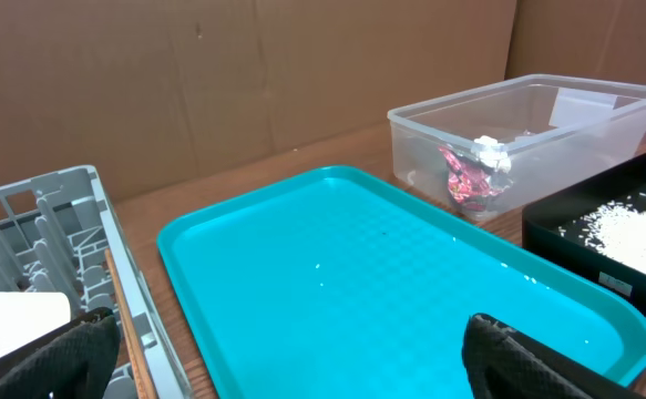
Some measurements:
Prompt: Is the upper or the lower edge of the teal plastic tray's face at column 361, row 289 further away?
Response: the upper edge

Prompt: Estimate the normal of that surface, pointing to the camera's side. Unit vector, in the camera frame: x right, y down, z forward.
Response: [-0.07, -0.87, -0.49]

